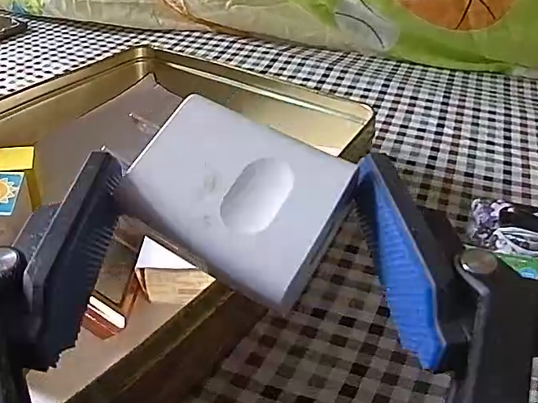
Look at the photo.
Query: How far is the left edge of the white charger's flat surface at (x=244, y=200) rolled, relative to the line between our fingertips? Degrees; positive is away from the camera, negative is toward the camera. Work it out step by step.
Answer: Normal (right, down, forward): x=-0.06, y=-0.29, z=-0.95
Line between the fingertips: x=1.00, y=-0.01, z=0.07
Result: 7
